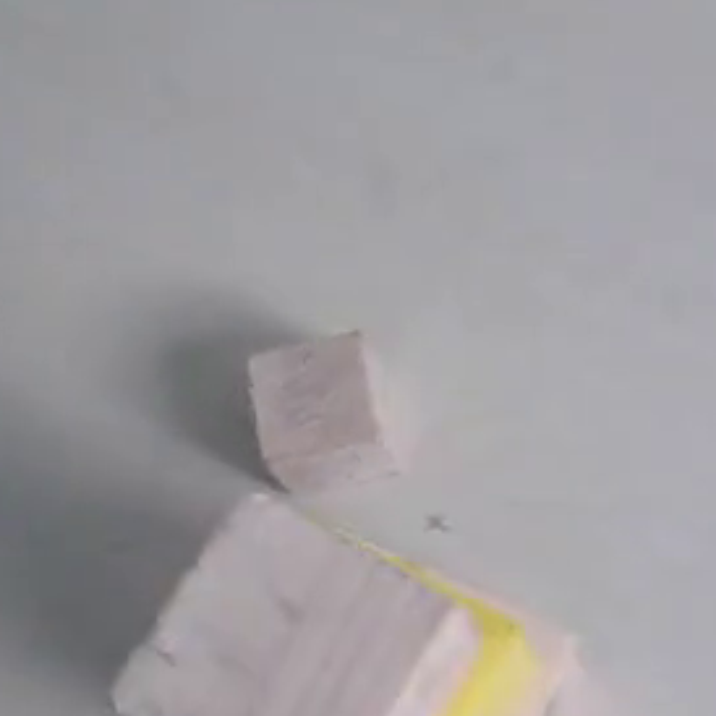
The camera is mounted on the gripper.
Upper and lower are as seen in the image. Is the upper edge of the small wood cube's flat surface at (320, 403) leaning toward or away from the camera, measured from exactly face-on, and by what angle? Away from the camera by 17°.
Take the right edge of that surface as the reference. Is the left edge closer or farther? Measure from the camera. Farther.
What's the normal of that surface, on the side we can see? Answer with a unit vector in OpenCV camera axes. [-0.20, -0.32, -0.92]
